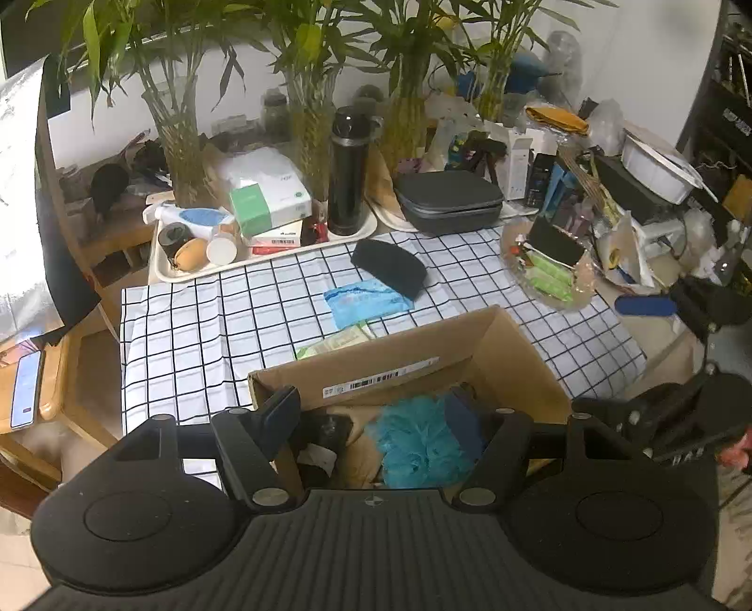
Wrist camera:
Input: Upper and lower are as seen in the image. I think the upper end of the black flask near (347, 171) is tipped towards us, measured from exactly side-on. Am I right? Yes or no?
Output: yes
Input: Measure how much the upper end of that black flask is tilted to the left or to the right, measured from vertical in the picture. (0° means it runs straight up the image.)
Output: 5° to the right
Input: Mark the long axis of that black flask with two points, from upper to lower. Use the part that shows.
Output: (353, 107) and (342, 235)
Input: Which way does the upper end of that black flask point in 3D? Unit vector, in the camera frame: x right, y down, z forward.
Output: [0.12, -0.63, -0.77]
